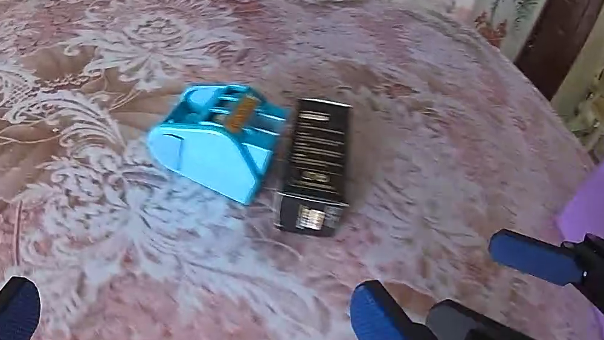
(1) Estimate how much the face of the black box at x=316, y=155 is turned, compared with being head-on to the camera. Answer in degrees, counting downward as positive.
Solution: -41
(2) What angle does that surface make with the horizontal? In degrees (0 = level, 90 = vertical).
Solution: 11 degrees.
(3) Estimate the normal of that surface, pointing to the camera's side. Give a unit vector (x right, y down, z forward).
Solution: [0.14, -0.62, -0.77]
